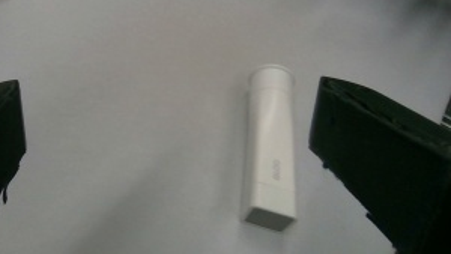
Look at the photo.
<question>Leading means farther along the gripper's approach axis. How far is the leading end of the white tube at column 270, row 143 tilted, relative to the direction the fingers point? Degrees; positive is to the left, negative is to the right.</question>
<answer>-18</answer>
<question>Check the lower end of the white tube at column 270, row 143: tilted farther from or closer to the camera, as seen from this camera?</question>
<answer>Closer to the camera.</answer>
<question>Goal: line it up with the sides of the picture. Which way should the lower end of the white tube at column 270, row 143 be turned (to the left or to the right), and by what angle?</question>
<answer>0 degrees.</answer>
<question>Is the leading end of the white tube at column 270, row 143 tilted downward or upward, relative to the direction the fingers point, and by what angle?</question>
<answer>Upward by 29 degrees.</answer>
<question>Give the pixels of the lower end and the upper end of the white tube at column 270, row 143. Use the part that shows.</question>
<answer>column 270, row 229 and column 269, row 65</answer>
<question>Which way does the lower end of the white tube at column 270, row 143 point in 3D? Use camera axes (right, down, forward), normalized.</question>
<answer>[-0.10, 0.80, -0.59]</answer>
